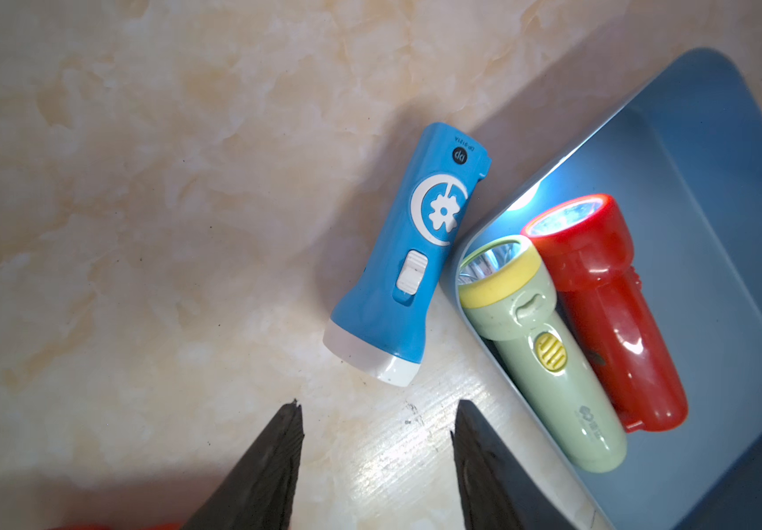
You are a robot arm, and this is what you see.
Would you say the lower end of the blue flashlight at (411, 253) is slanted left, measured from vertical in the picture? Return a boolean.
True
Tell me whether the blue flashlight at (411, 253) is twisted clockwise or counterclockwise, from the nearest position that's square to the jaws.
Clockwise
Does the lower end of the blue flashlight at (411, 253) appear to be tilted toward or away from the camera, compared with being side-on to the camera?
Toward
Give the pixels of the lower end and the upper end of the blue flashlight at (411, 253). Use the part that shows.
(367, 373) and (457, 129)
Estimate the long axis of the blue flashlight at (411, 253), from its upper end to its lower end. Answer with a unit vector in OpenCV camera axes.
[-0.38, 0.91, -0.19]
